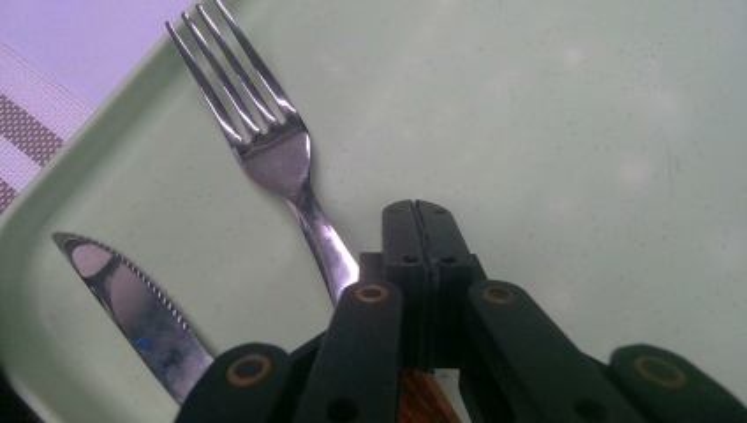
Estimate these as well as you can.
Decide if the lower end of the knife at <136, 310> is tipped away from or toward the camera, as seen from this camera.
toward
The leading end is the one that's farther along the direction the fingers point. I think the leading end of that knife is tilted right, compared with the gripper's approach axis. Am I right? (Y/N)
N
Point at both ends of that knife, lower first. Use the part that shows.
<200, 386> and <67, 227>
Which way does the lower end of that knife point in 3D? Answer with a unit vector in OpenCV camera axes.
(0.73, 0.65, -0.21)
